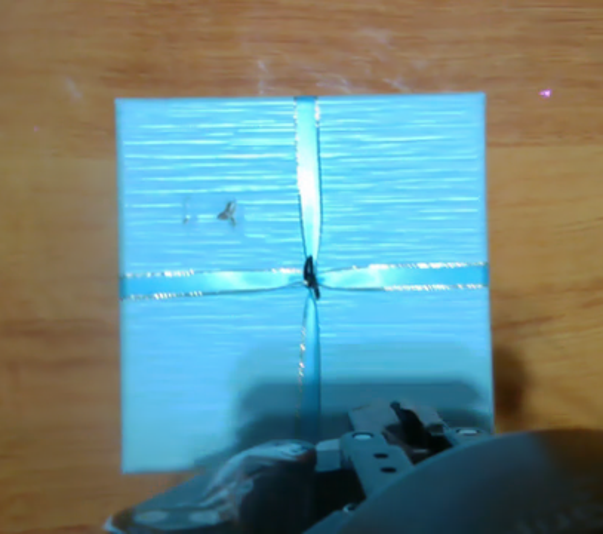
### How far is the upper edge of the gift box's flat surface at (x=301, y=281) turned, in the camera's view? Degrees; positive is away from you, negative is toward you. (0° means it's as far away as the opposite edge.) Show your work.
Normal (right, down, forward): (0.05, -0.02, -1.00)
Result: 0

